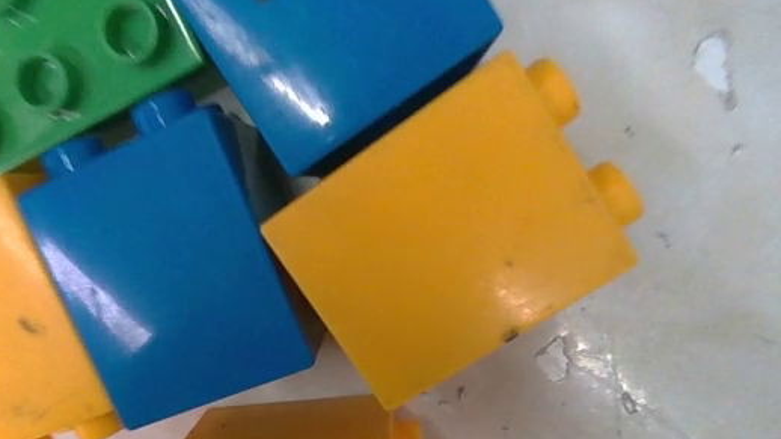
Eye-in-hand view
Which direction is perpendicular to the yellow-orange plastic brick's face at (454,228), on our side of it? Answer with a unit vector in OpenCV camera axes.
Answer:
x=0.02, y=0.03, z=-1.00
